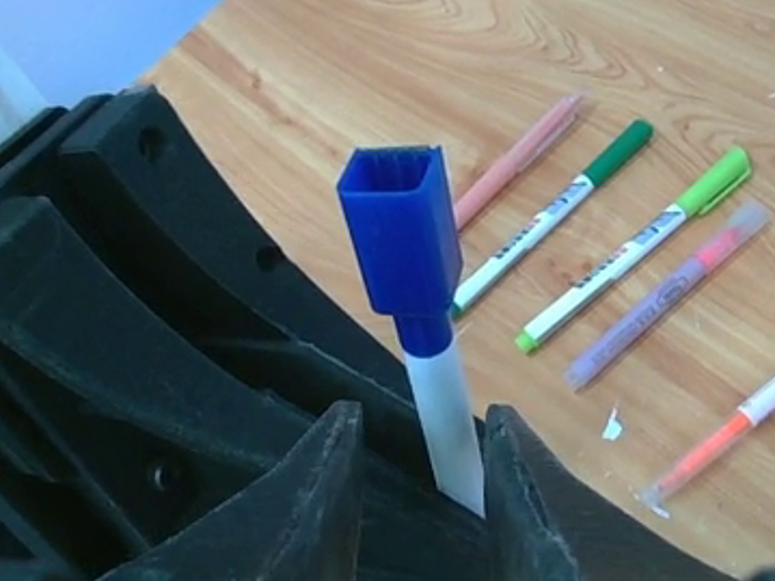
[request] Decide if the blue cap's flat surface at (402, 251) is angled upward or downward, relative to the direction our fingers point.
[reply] Up.
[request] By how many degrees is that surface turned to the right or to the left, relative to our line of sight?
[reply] Left by 8°.
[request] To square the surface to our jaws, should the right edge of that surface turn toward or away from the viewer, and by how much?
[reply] Turn it away from the viewer by 5°.
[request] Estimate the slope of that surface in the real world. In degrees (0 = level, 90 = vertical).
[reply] 72°.
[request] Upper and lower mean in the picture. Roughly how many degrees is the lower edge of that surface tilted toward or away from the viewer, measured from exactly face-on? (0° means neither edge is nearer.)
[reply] Away by 38°.
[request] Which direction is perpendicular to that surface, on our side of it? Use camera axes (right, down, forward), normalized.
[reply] x=-0.13, y=0.64, z=-0.75
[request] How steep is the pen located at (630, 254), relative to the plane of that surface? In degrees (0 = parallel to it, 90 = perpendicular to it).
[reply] 31°.
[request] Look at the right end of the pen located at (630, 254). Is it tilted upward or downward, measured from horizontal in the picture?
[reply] Up.
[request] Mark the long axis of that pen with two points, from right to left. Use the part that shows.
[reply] (749, 155) and (519, 347)
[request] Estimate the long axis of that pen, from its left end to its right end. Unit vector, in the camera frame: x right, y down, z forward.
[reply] x=0.77, y=-0.64, z=0.00
